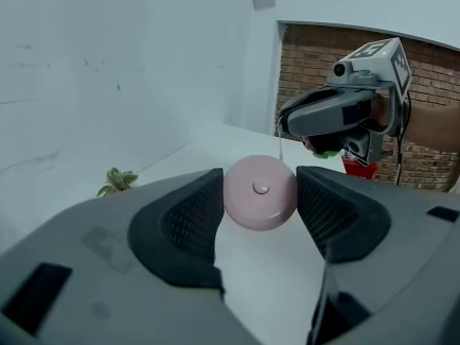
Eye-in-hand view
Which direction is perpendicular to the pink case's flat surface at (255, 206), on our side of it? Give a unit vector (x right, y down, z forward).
(-0.08, -0.31, -0.95)
